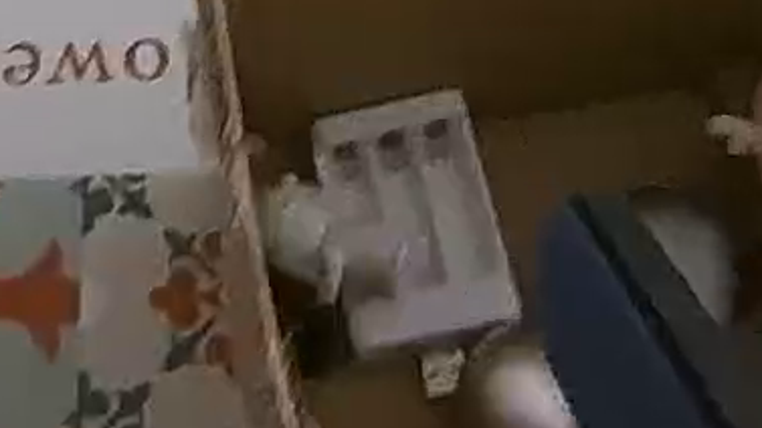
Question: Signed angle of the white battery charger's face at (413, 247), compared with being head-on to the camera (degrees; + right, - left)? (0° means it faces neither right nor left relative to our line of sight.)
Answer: 7

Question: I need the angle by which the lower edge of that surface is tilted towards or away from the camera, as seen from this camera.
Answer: towards the camera by 24°

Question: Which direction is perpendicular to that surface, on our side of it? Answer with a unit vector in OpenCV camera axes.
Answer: [0.09, -0.42, -0.90]

